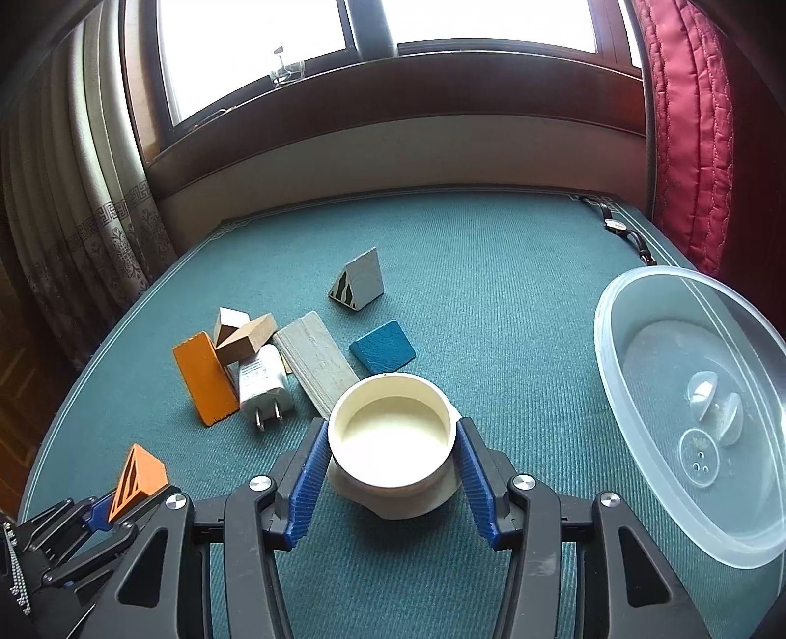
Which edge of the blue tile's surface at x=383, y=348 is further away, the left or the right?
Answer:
The right edge
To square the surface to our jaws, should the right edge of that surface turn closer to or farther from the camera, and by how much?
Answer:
Turn it closer to the camera by 18°
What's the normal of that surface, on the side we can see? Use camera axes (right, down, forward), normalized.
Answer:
x=0.31, y=-0.21, z=-0.93
